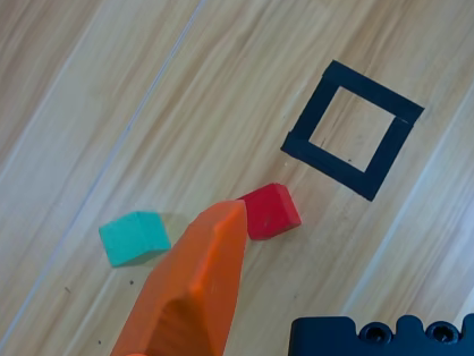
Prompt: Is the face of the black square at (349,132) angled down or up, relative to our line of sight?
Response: Up.

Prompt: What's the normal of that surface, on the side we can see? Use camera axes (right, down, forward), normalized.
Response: (-0.36, -0.12, -0.93)

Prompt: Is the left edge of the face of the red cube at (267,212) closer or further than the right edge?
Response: Further.

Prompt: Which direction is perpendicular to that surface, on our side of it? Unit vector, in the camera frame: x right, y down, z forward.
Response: (-0.37, -0.09, -0.92)

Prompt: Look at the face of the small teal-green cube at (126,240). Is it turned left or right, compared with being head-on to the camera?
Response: Left.

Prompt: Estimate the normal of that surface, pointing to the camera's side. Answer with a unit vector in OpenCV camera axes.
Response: (-0.36, -0.12, -0.93)

